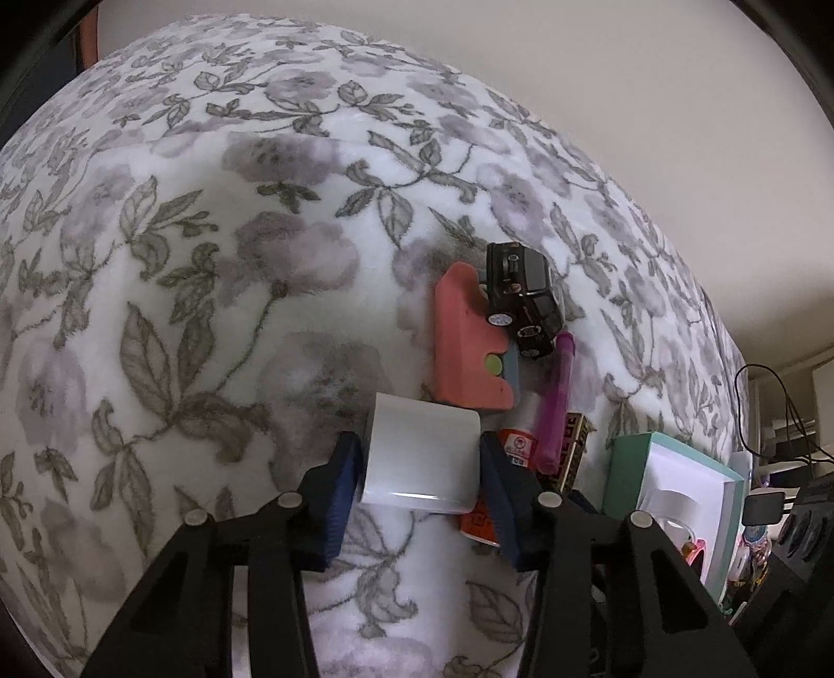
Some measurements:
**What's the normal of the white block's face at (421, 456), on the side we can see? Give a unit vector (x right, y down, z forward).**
[0.20, -0.41, -0.89]

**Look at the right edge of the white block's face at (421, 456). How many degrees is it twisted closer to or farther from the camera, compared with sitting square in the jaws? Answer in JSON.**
{"direction": "farther", "degrees": 10}

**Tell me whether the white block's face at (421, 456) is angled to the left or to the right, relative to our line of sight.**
right

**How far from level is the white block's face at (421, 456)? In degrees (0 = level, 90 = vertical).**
9°

